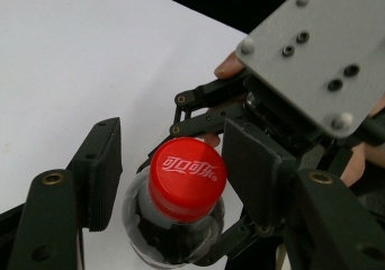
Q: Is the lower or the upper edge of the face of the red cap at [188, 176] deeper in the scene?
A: Upper
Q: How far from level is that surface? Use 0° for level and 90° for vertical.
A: 9 deg
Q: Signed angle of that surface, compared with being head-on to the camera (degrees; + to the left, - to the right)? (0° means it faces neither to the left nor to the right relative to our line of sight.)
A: -14
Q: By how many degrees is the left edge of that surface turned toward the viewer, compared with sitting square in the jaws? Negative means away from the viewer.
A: 7
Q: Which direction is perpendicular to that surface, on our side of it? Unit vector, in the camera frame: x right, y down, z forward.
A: x=0.23, y=-0.57, z=-0.79
